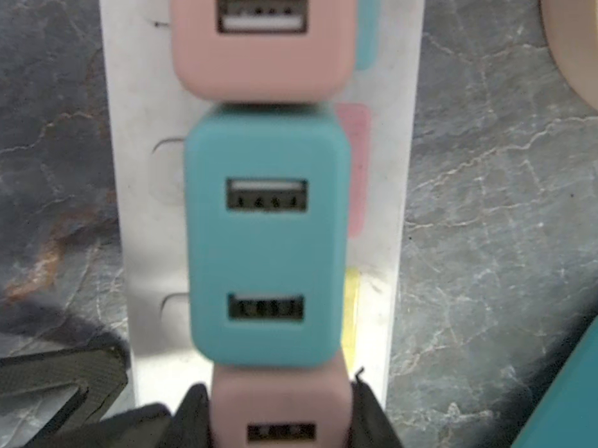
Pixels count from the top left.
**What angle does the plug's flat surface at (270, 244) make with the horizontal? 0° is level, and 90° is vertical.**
2 degrees.

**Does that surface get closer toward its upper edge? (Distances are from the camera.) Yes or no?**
Yes.

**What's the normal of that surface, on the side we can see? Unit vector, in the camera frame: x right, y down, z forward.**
x=0.04, y=0.37, z=-0.93

